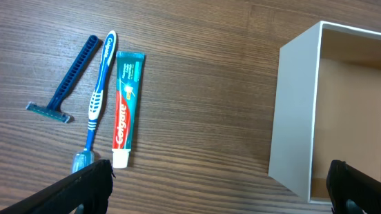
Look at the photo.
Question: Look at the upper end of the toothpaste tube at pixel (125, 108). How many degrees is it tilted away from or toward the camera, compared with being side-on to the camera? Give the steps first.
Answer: Ends: upper (131, 51); lower (118, 168)
Axis, lower to upper (right, down, forward): (0.05, -0.99, 0.13)
Result: 7° away

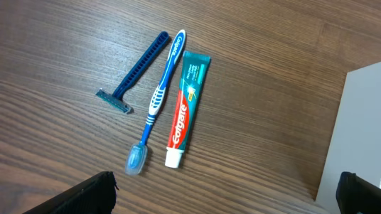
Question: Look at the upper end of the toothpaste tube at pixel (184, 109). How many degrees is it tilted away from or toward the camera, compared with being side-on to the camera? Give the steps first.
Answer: Ends: upper (197, 53); lower (172, 167)
Axis, lower to upper (right, down, forward): (0.21, -0.97, 0.14)
Result: 8° away

